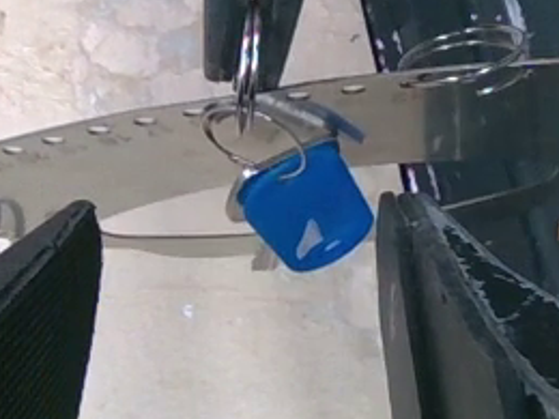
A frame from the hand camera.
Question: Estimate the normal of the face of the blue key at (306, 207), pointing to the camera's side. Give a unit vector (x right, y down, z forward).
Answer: [-0.11, 0.02, -0.99]

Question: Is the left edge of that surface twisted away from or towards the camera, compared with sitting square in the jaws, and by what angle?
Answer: 6 degrees away

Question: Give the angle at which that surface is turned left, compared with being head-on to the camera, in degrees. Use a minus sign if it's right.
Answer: 5

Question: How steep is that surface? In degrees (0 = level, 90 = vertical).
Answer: 19 degrees

